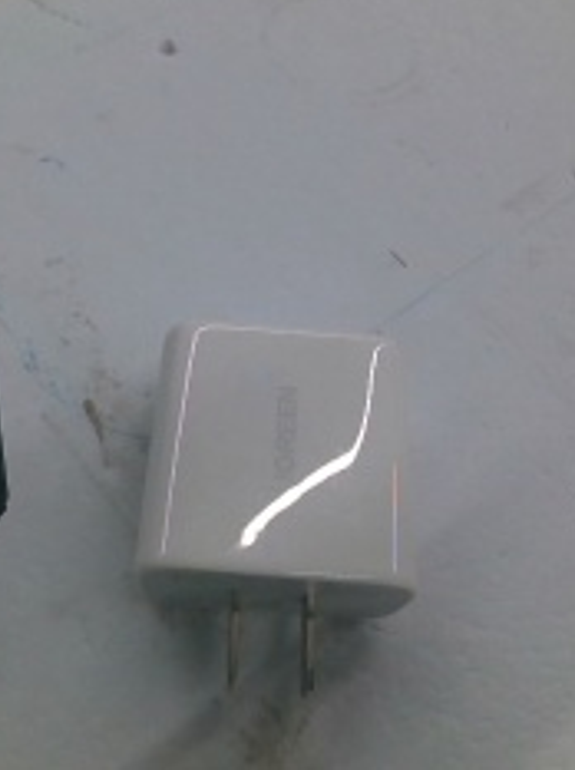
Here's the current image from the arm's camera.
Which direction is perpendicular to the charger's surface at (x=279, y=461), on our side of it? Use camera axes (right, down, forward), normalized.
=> x=0.10, y=-0.52, z=-0.85
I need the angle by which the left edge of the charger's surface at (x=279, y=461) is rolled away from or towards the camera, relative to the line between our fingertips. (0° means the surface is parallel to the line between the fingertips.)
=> Towards by 2 degrees.
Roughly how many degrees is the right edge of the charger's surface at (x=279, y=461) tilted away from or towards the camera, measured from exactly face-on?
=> Away by 6 degrees.
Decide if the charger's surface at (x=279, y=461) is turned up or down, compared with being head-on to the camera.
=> Up.
